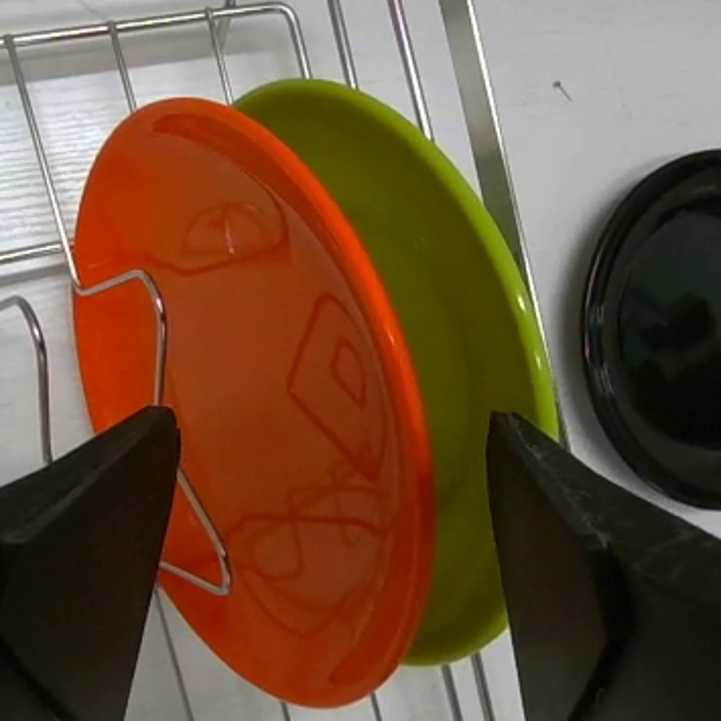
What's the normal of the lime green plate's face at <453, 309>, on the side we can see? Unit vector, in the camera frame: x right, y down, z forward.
x=-0.73, y=0.22, z=-0.65
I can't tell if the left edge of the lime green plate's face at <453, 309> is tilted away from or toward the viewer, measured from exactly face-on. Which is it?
away from the viewer
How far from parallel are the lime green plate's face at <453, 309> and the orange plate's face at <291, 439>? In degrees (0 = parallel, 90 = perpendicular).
1°
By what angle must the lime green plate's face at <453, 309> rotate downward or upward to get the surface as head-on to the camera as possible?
turn it upward by 13°
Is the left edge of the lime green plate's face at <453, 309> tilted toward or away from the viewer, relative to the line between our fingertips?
away from the viewer
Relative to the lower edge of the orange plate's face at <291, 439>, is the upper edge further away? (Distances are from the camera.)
no
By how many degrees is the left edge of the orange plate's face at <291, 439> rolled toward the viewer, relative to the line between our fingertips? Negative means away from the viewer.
-47
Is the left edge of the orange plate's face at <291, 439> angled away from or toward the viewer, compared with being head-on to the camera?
away from the viewer
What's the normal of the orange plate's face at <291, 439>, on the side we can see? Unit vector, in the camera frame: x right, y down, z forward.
x=-0.73, y=0.20, z=-0.65
